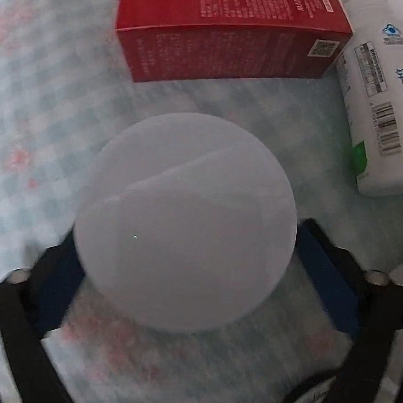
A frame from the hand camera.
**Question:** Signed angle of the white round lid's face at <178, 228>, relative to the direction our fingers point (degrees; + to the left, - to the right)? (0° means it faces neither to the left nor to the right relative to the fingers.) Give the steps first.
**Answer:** Normal (right, down, forward): [0.03, 0.01, -1.00]
Fingers: [-0.02, -0.43, 0.90]
Result: 0

